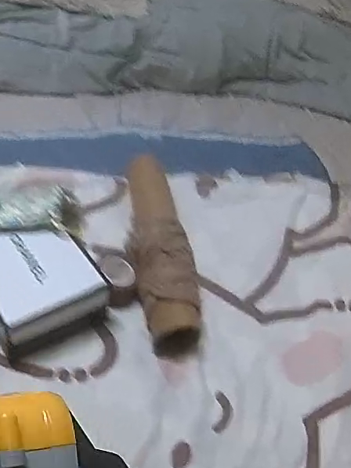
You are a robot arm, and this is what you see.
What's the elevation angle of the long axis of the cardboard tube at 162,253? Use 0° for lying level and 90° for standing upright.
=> 6°.
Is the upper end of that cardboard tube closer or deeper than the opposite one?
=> Deeper.
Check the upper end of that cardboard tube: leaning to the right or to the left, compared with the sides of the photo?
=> Left.
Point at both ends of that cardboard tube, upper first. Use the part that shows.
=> 139,155 and 177,353
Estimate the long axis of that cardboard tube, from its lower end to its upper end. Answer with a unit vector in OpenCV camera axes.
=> [-0.18, -0.74, 0.64]
